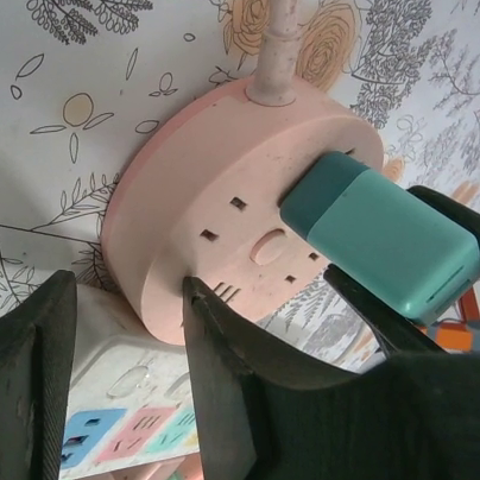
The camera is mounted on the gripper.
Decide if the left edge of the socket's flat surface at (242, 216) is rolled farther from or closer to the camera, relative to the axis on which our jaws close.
closer
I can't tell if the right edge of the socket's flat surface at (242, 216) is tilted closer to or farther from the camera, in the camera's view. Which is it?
farther
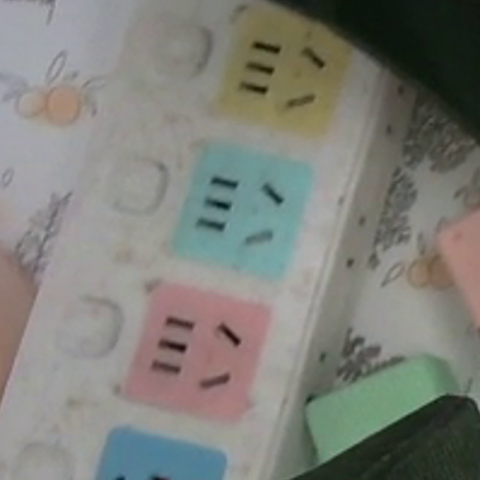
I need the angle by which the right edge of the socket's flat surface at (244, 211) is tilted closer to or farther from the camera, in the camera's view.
closer by 24°
